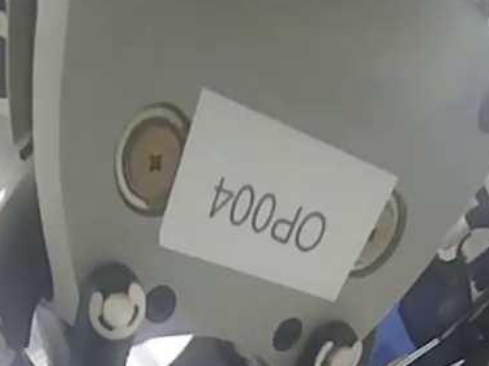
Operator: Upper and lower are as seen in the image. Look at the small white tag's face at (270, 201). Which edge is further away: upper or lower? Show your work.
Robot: Normal (right, down, forward): [0.38, 0.26, -0.89]
Result: Lower.
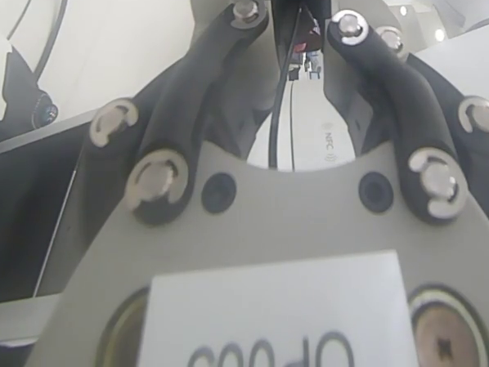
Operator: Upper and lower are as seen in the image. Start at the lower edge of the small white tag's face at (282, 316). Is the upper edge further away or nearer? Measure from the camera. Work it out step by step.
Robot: Normal (right, down, forward): [-0.11, -0.38, -0.92]
Result: Further away.
